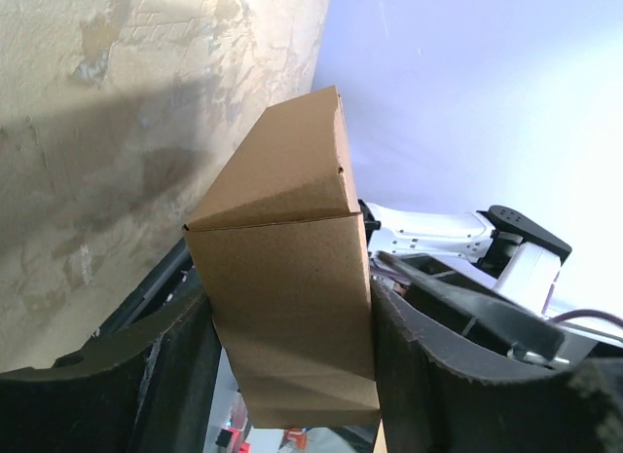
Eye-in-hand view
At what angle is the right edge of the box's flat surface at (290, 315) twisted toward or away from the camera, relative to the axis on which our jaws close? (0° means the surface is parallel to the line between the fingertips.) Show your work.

Normal (right, down, forward): [-0.06, 0.45, -0.89]
Line between the fingertips: [1.00, 0.00, 0.00]
Result: Toward the camera by 3 degrees.

